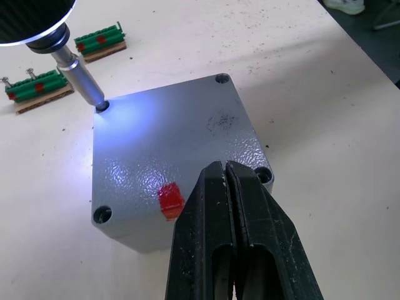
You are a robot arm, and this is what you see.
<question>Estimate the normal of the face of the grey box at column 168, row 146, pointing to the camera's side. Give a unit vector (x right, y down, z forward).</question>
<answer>[-0.09, -0.54, -0.84]</answer>
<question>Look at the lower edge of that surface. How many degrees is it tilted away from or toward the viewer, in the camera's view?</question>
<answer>34 degrees toward the viewer.</answer>
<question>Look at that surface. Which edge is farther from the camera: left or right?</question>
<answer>The left edge.</answer>
